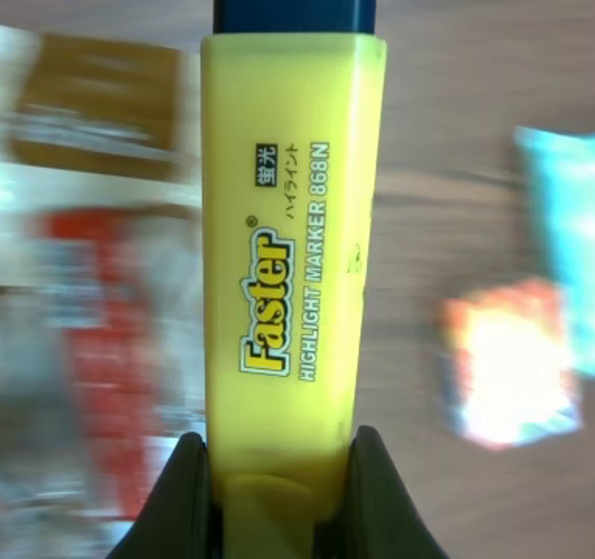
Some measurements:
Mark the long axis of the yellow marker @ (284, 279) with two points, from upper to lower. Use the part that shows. (285, 0) and (283, 558)
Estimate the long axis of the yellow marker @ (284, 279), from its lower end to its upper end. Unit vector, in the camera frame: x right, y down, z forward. (0.01, -0.96, -0.27)
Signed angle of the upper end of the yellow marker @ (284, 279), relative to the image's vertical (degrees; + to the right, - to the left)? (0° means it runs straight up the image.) 0
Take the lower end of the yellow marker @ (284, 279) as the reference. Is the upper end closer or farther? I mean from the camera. closer
